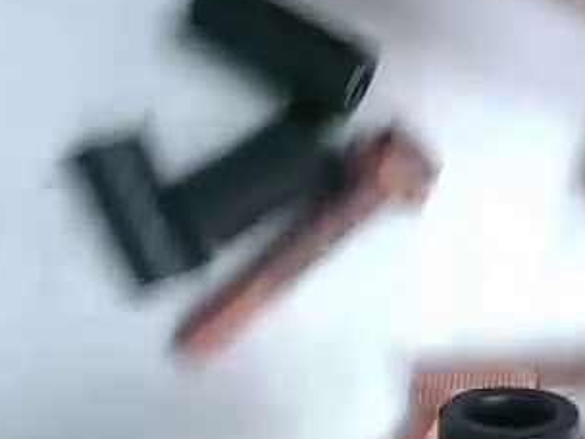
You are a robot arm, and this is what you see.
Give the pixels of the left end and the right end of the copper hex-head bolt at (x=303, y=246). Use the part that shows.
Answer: (x=182, y=353) and (x=419, y=143)
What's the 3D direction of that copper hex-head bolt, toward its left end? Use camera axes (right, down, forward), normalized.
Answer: [-0.69, 0.64, 0.34]
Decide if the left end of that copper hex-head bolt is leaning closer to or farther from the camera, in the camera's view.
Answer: farther from the camera
